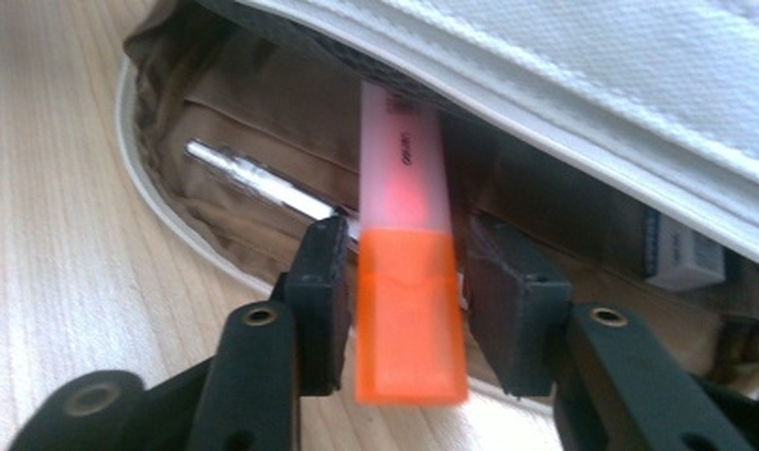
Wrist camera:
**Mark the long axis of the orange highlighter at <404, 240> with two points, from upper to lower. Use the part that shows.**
<397, 80> and <411, 404>

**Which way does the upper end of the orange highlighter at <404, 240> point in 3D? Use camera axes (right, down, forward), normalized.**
[-0.01, -0.87, 0.49]

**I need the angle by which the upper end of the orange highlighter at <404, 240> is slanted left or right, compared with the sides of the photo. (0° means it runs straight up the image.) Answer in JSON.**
{"direction": "left", "degrees": 2}

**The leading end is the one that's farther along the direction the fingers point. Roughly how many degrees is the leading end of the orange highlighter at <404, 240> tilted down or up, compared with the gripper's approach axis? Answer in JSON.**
{"direction": "up", "degrees": 43}

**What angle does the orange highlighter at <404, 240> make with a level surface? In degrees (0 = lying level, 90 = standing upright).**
7°

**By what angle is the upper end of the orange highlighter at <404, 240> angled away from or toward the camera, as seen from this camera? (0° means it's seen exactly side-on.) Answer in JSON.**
{"direction": "away", "degrees": 32}

